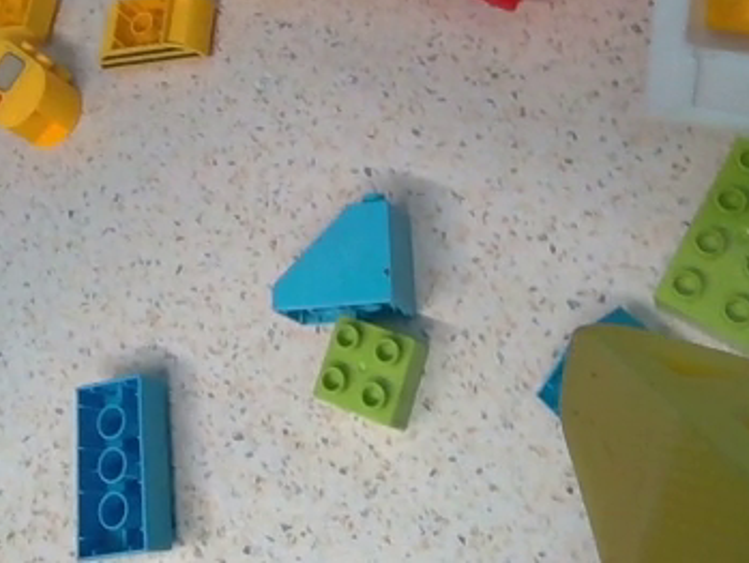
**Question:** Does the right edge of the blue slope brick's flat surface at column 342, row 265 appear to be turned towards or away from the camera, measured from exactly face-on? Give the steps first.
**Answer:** Normal (right, down, forward): x=-0.32, y=-0.21, z=-0.92
Result: Towards the camera.

